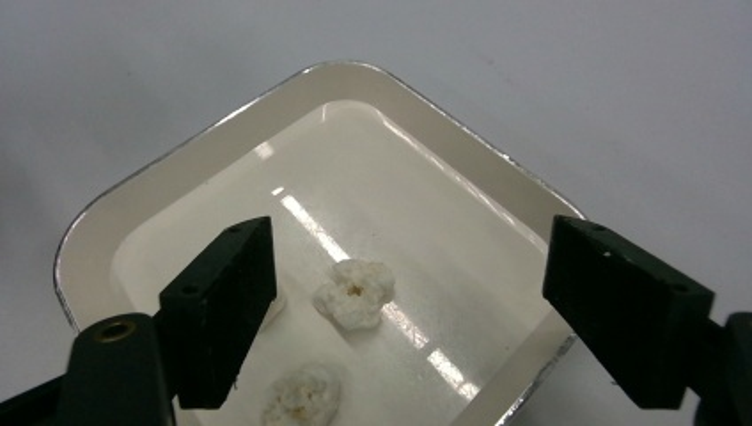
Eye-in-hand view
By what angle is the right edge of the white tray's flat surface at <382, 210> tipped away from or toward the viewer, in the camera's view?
Toward by 2°

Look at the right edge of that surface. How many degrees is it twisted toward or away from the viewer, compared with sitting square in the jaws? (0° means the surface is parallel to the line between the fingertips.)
Toward by 3°

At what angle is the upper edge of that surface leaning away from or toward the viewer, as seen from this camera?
Away by 31°

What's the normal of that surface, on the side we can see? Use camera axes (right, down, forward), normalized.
(-0.04, -0.50, -0.86)

